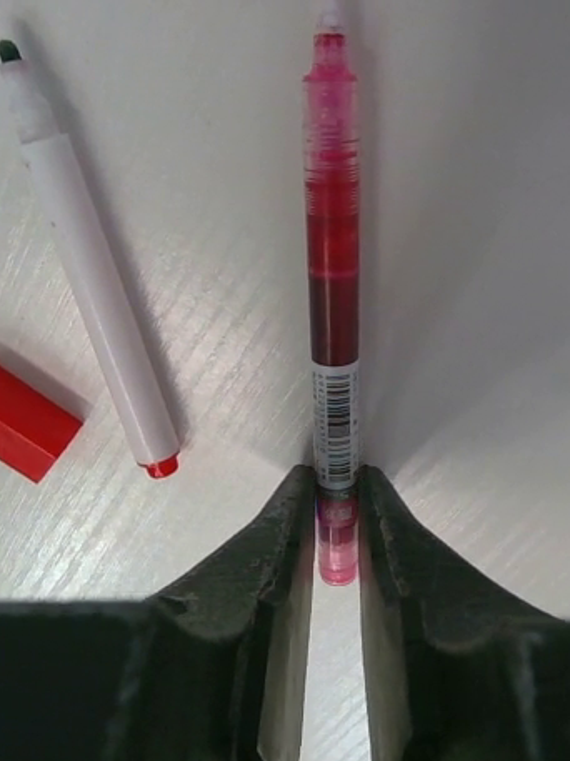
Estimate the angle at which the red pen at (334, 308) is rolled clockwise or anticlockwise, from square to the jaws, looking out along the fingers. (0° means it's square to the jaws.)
1 degree anticlockwise.

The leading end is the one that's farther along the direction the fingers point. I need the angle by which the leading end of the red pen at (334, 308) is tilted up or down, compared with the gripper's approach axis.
67 degrees up.

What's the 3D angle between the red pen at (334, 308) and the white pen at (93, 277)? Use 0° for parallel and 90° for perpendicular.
11 degrees.

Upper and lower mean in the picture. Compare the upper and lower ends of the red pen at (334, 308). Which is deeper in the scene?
Lower.

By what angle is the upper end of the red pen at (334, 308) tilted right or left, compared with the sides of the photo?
1 degree left.

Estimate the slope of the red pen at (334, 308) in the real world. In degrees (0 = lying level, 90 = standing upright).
1 degree.

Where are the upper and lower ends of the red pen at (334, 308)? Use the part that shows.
(330, 0) and (338, 583)

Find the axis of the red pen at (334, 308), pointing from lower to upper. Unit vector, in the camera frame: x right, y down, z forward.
x=-0.05, y=-0.90, z=-0.44

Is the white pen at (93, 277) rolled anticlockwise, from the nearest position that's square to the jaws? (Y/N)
Y

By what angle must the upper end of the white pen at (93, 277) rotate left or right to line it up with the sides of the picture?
Turn it 20 degrees right.

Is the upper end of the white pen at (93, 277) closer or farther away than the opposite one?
Closer.

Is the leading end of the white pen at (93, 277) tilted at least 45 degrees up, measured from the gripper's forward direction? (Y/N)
Y

